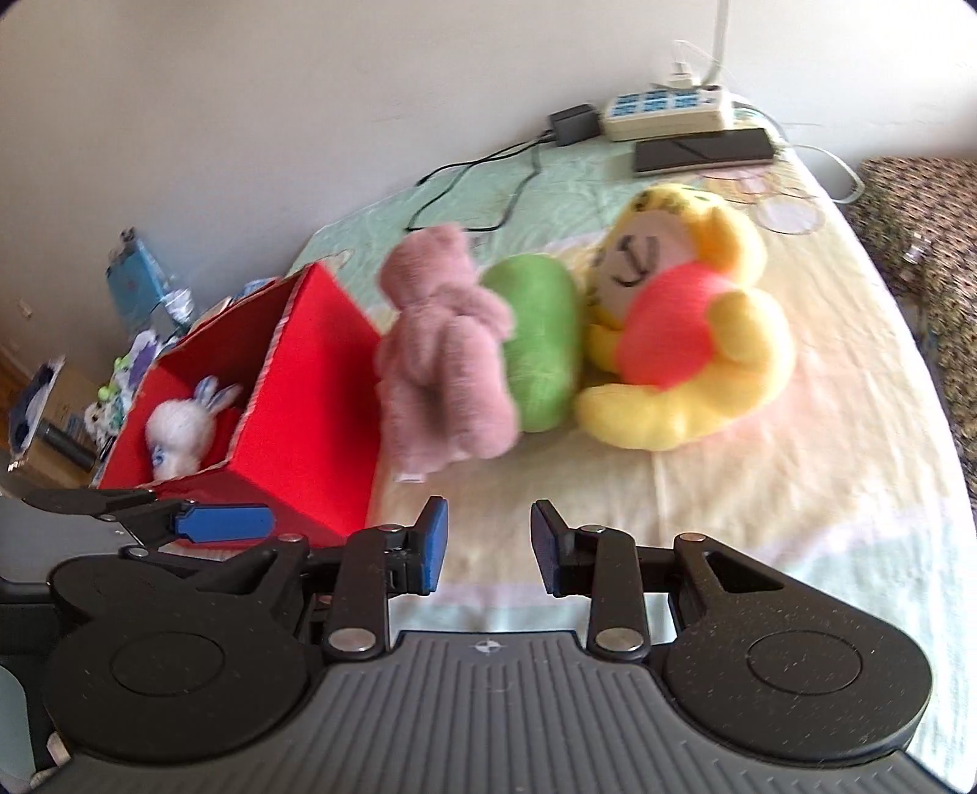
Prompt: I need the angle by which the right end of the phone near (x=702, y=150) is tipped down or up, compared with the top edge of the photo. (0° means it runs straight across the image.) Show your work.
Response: Ends: right (x=773, y=145); left (x=631, y=160)
Result: Up by 6°

